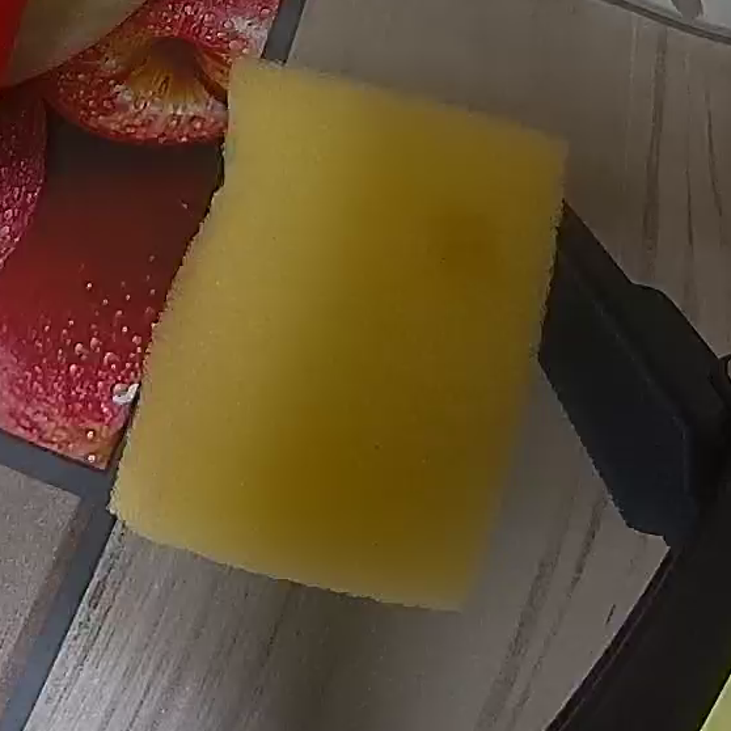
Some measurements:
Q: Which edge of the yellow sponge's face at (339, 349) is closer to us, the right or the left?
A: The left edge
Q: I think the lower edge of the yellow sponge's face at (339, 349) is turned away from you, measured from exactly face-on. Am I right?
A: No
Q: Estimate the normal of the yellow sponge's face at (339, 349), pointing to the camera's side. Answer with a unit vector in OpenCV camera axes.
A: x=0.24, y=-0.16, z=-0.96
